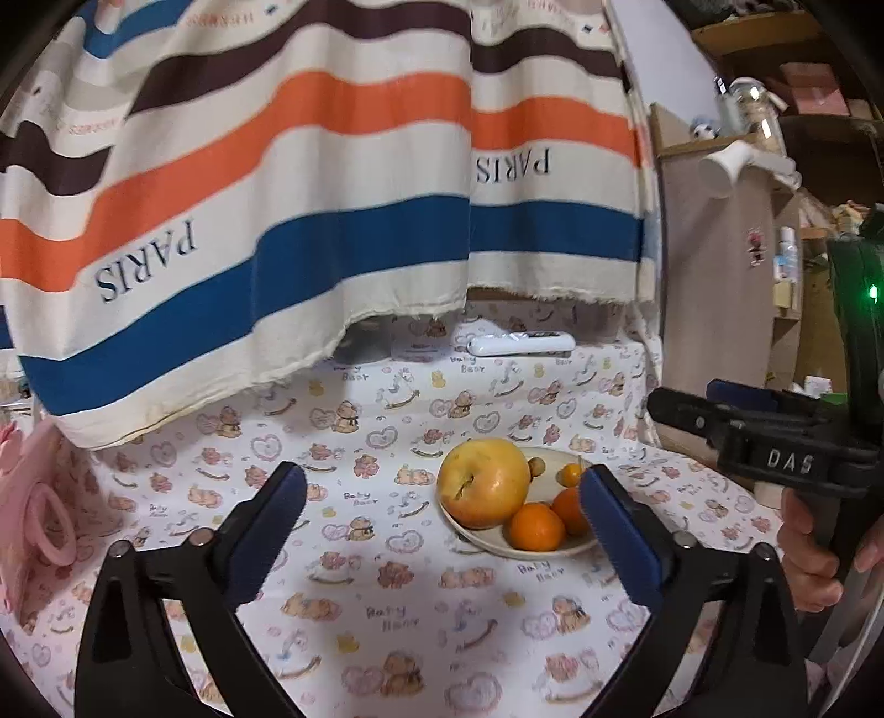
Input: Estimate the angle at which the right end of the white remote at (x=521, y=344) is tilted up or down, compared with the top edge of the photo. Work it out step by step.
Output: Ends: right (x=575, y=340); left (x=467, y=348)
Result: 4 degrees up
